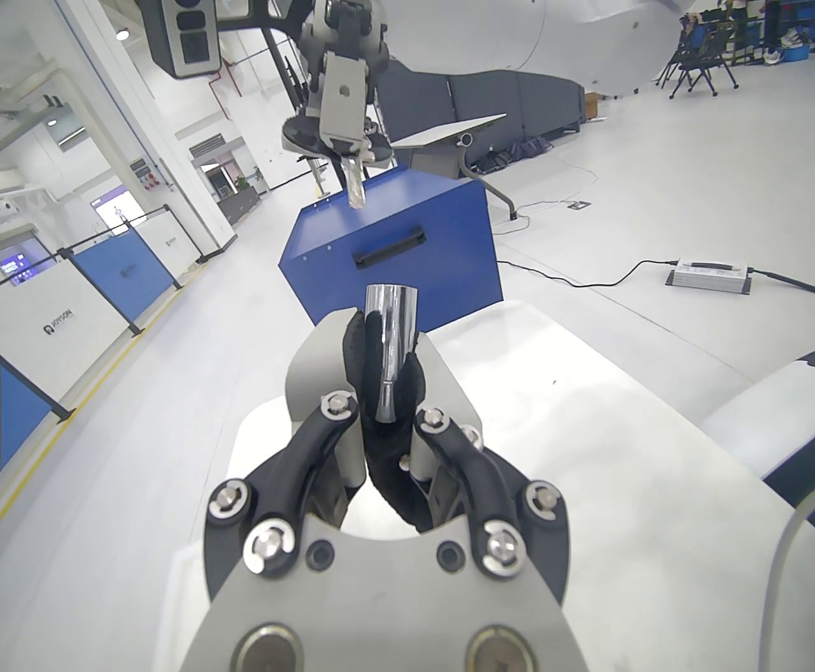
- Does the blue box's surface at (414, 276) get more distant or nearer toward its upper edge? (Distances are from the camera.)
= nearer
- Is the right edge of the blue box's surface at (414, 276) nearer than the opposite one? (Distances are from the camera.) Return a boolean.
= false
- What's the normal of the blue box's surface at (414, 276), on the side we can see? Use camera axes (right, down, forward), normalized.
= (0.19, 0.46, -0.87)
